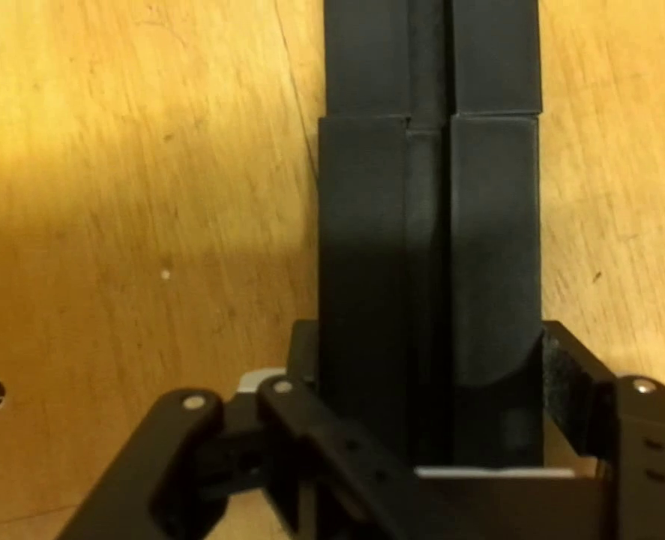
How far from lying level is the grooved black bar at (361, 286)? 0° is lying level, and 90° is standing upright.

3 degrees.

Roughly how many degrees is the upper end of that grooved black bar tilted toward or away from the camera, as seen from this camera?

5 degrees away.

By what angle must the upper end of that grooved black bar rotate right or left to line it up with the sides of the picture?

0 degrees.

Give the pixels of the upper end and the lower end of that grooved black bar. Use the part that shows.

(362, 116) and (361, 458)

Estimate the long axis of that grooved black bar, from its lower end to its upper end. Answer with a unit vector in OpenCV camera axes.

(0.01, -0.99, 0.10)

